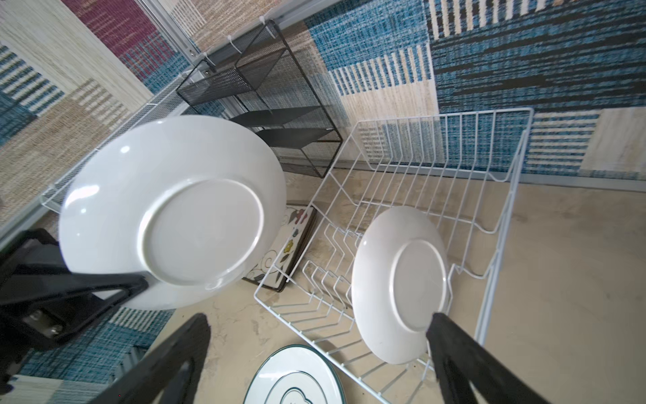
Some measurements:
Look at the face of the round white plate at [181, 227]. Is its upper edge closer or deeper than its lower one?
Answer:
closer
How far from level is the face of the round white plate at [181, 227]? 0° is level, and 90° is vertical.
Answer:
86 degrees
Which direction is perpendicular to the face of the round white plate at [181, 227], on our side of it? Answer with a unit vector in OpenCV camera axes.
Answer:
[0.51, 0.38, -0.78]
